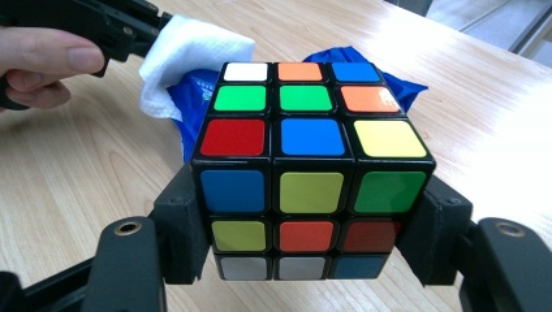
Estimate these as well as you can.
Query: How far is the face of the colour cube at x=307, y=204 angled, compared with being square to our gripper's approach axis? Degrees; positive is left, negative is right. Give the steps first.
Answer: Normal (right, down, forward): x=0.02, y=0.59, z=-0.81
Fingers: x=-0.01, y=-0.29, z=0.96
Result: -1
